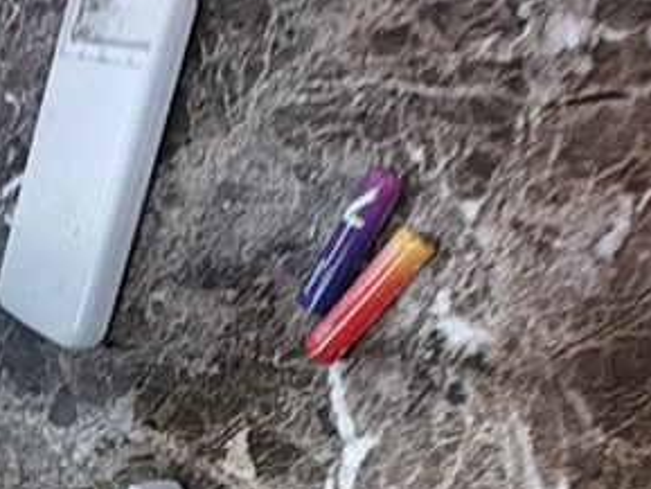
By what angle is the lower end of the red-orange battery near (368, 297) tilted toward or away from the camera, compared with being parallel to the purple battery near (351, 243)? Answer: Away from the camera by 4°
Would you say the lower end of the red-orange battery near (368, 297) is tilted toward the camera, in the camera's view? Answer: No
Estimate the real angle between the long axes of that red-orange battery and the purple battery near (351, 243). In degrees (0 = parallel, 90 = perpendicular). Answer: 10°
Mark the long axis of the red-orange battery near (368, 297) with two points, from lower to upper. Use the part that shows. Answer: (314, 359) and (420, 234)
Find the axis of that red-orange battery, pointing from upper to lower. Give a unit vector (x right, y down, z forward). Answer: [-0.60, 0.76, 0.26]
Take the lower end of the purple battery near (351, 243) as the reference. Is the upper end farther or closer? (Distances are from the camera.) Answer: Closer
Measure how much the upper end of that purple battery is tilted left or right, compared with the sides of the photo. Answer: Right by 29°
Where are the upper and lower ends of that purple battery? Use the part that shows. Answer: (389, 173) and (312, 312)
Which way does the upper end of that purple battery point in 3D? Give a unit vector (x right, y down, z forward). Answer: [0.48, -0.86, -0.17]
